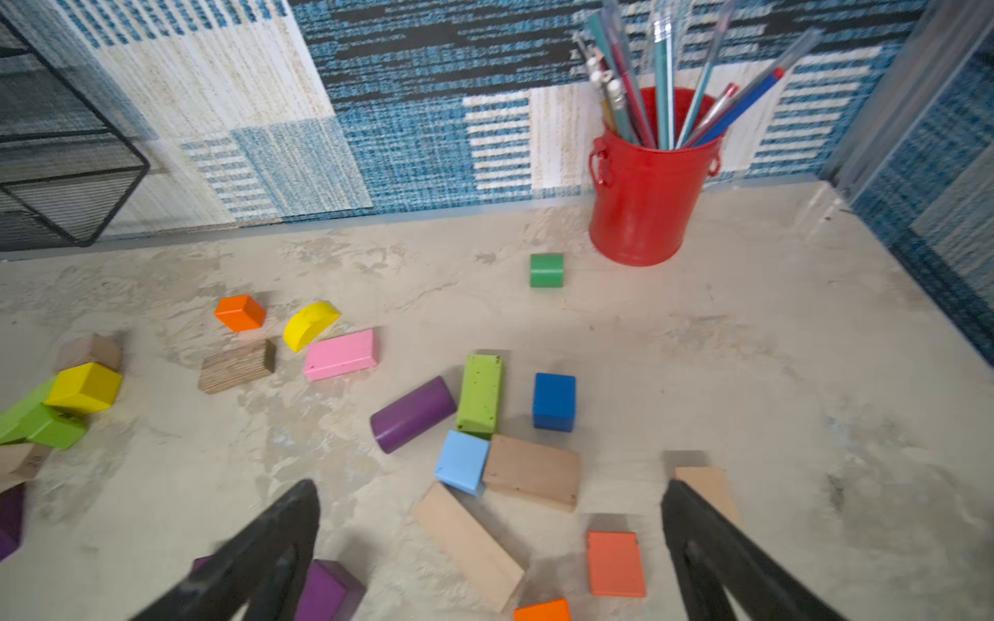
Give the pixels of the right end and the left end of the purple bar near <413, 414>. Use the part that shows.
<450, 392> and <374, 438>

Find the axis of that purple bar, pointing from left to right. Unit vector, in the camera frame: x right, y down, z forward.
x=0.86, y=-0.45, z=0.23

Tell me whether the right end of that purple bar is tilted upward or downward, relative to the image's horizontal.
Upward.

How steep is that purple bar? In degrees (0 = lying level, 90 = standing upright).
0 degrees.

